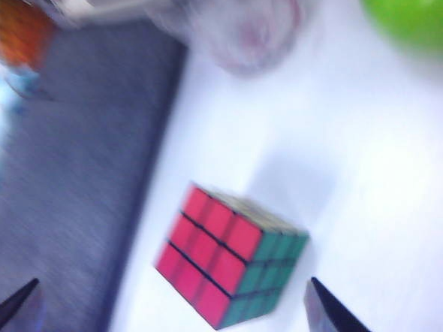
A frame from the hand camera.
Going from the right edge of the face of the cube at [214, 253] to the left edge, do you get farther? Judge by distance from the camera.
yes

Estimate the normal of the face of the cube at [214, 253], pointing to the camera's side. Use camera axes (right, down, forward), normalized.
[-0.58, -0.24, -0.78]

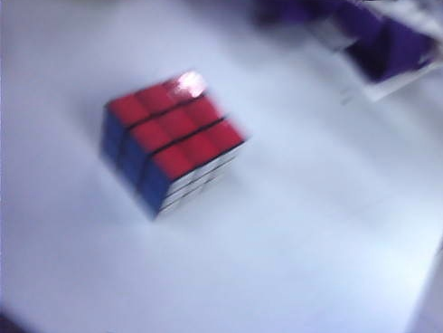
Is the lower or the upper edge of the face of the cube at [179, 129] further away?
the upper edge

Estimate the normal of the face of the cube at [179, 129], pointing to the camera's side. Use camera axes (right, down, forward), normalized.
[0.28, -0.48, -0.83]

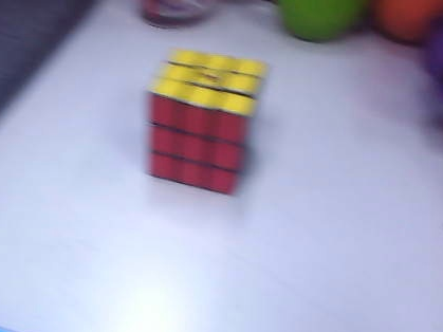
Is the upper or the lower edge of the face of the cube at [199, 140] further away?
the lower edge

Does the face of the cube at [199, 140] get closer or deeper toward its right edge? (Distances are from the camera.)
closer

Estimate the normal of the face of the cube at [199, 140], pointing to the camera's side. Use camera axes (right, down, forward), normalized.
[-0.23, 0.56, -0.79]

